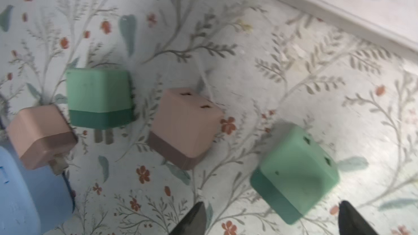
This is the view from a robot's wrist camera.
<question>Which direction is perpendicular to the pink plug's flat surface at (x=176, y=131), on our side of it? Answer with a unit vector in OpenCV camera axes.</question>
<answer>(-0.50, 0.19, -0.84)</answer>
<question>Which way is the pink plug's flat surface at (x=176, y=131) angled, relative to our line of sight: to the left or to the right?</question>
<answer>left</answer>
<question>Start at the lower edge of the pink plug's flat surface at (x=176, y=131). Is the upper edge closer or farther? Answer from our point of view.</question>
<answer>closer</answer>
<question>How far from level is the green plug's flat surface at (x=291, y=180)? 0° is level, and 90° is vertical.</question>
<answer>2 degrees</answer>
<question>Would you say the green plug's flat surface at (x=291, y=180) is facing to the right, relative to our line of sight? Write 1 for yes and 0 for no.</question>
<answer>0</answer>
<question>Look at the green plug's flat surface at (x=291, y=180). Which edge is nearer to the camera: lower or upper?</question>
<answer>upper</answer>
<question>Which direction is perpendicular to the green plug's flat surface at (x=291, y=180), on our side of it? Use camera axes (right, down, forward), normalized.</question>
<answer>(-0.51, 0.20, -0.84)</answer>
